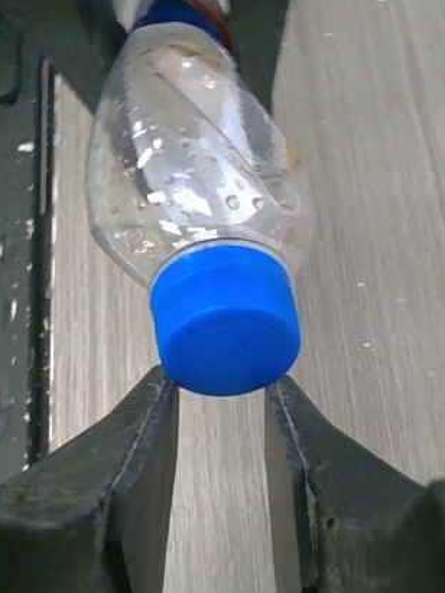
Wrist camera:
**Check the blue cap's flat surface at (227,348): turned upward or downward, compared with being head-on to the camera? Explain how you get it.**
Normal (right, down, forward): x=0.12, y=0.61, z=-0.78
Result: Down

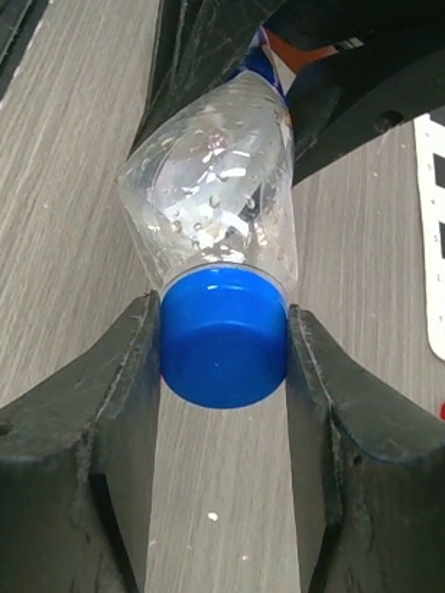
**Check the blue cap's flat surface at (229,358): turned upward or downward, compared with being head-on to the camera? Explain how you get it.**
Normal (right, down, forward): x=0.03, y=0.52, z=-0.85
Result: Down

